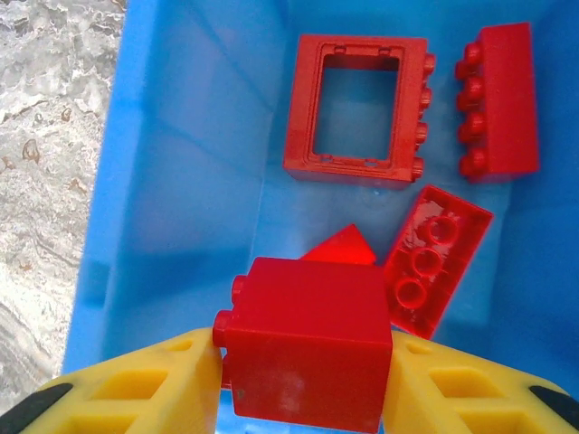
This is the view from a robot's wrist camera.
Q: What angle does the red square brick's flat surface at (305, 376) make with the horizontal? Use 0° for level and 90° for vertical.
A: 28°
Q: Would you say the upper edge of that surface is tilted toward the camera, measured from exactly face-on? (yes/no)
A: yes
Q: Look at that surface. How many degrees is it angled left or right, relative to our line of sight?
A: left by 10°
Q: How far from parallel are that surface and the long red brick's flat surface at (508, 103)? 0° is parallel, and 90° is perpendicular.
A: 28°
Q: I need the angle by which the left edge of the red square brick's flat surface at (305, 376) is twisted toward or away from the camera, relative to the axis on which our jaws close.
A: away from the camera by 7°
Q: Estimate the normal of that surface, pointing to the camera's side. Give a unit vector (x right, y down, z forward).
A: [-0.15, 0.42, -0.90]
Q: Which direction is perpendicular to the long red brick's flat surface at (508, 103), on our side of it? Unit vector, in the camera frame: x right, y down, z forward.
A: [-0.15, -0.05, -0.99]
